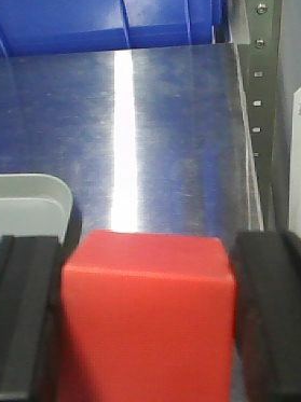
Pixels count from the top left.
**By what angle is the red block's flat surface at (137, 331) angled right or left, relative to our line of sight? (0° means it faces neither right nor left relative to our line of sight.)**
2 degrees left

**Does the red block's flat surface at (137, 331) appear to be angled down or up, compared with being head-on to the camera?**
down

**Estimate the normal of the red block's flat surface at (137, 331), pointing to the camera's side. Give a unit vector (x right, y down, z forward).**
(0.00, 0.30, -0.95)

